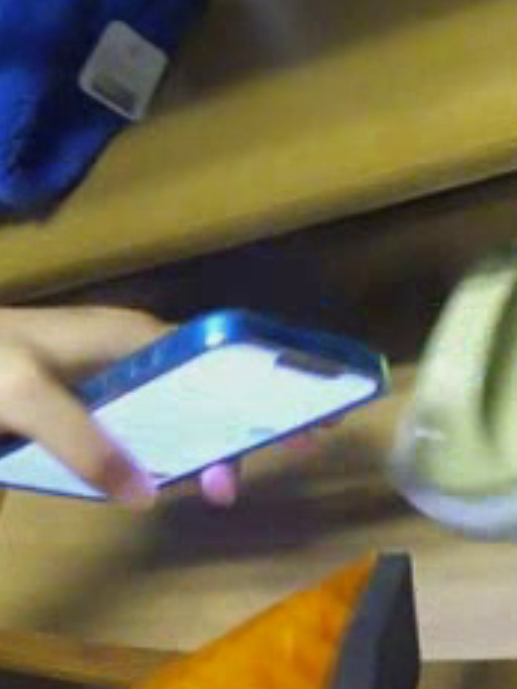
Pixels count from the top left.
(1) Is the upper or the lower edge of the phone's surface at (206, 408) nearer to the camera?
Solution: the upper edge
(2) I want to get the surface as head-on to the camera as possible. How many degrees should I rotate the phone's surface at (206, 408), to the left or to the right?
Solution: turn it to the right by 4 deg
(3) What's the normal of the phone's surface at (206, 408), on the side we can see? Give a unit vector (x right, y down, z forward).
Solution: (-0.01, 0.82, -0.58)
